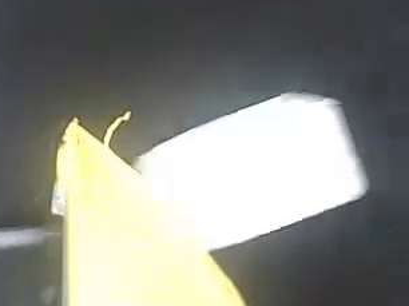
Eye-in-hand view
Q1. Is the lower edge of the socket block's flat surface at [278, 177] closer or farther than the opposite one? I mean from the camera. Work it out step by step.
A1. Normal (right, down, forward): (0.28, 0.12, -0.95)
Result: farther

